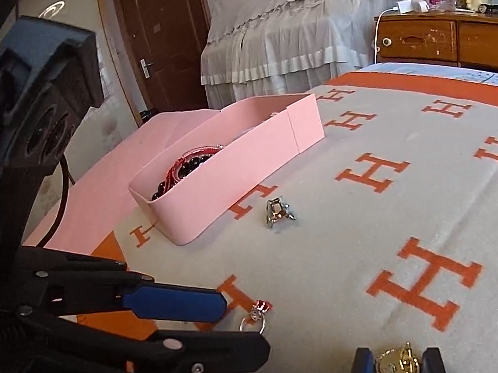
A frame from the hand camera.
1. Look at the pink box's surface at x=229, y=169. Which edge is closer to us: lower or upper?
Upper
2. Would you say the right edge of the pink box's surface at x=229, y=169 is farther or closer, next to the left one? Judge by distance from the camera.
Farther
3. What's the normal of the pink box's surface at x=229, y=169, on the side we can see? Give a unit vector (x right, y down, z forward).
[0.54, 0.18, -0.82]
